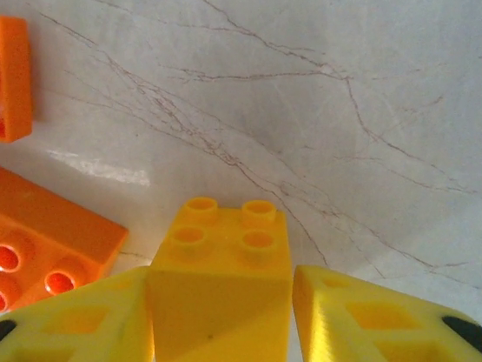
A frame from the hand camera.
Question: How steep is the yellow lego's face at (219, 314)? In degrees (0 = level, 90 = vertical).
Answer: 4 deg

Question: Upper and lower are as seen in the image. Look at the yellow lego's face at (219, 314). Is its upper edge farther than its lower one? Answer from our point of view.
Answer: no

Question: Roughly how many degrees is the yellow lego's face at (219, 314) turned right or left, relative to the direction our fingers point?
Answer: left by 5 deg

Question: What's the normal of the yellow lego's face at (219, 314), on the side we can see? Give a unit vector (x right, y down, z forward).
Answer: (-0.03, 0.33, -0.94)

